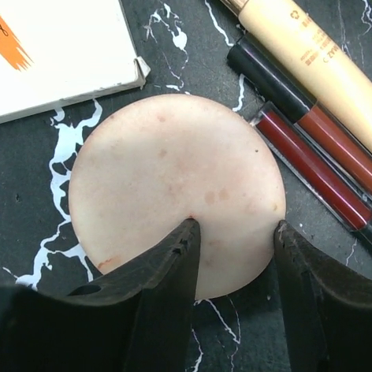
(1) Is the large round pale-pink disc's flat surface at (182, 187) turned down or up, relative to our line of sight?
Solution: Down
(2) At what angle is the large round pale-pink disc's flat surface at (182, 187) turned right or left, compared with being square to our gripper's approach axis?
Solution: 2 degrees right
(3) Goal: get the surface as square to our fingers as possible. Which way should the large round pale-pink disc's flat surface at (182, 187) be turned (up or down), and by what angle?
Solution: Turn it 40 degrees down
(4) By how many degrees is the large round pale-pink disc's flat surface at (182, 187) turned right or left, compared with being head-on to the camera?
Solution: 8 degrees left
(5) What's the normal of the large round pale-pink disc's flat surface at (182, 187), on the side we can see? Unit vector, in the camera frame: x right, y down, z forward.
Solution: [-0.13, 0.18, -0.98]
